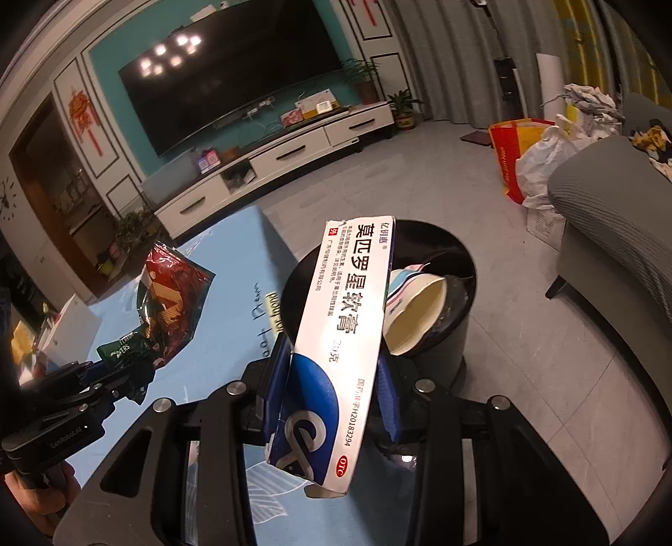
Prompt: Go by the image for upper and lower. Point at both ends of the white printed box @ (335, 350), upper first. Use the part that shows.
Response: (364, 211) and (303, 486)

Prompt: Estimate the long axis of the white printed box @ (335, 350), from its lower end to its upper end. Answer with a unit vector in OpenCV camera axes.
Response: x=0.20, y=-0.87, z=0.45

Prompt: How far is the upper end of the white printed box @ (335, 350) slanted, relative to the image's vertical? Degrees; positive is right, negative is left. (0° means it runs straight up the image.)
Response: 12

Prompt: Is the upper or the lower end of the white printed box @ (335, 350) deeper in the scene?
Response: The upper end

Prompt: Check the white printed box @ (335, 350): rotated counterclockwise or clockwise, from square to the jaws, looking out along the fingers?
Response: Clockwise

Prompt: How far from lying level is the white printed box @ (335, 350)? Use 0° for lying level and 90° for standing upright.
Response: 15 degrees

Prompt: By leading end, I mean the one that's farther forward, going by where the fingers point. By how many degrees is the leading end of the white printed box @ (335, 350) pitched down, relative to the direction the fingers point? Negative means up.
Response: -48

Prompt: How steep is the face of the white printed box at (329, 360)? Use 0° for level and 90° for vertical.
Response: 15 degrees

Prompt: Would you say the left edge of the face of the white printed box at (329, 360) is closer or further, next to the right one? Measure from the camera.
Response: Further

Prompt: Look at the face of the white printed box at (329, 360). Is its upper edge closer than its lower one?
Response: No

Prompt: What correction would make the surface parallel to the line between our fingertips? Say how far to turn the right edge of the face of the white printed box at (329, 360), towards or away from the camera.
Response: Turn it away from the camera by 24 degrees

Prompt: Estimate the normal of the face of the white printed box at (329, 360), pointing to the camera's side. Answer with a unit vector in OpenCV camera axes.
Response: x=-0.40, y=-0.49, z=-0.77

